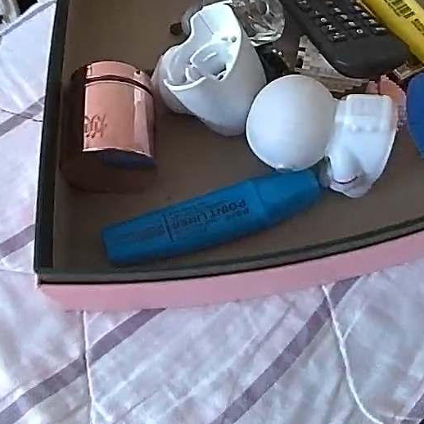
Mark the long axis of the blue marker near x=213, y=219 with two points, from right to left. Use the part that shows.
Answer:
x=318, y=177 and x=105, y=251
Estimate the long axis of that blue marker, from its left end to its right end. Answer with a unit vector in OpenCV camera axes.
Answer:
[0.94, -0.34, 0.07]
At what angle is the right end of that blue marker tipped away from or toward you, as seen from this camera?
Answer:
4 deg away.
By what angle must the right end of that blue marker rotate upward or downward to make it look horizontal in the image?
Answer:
Turn it 19 deg down.
